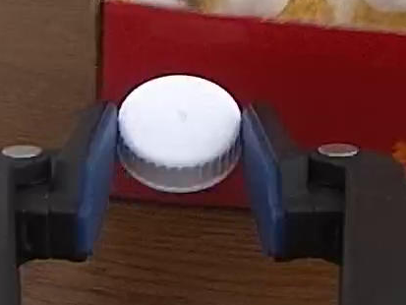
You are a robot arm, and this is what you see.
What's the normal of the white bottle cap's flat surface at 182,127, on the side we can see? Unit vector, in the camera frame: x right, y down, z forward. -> x=0.06, y=-0.45, z=-0.89
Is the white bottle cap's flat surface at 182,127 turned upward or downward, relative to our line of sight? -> Upward
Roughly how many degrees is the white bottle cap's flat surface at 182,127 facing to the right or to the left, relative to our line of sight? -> To the right by 3 degrees
